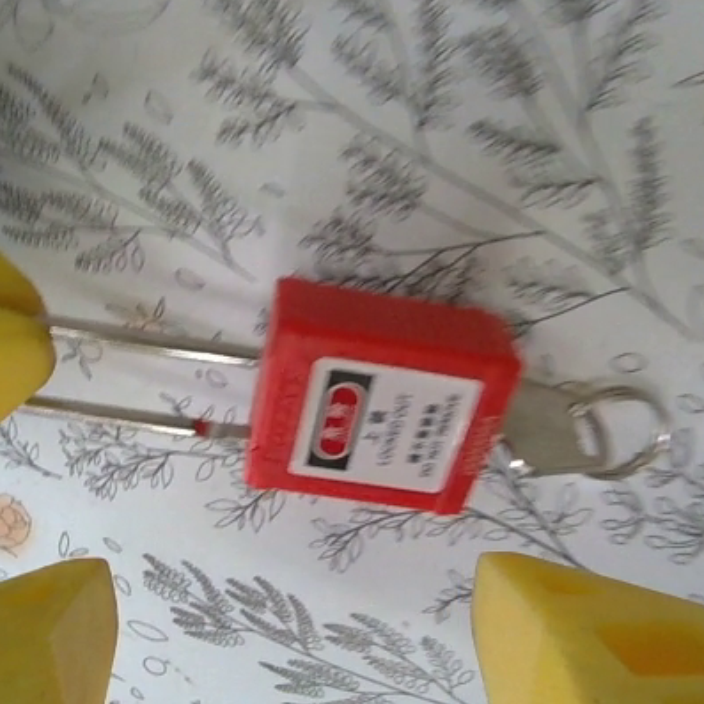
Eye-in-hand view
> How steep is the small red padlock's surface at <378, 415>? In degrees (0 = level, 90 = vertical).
12 deg
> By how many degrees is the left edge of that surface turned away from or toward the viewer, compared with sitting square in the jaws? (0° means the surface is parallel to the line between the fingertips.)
Away by 1 deg
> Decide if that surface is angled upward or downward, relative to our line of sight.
Down
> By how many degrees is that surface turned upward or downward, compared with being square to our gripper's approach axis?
Up by 1 deg
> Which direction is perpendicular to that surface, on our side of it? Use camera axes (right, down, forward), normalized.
x=0.07, y=0.45, z=-0.89
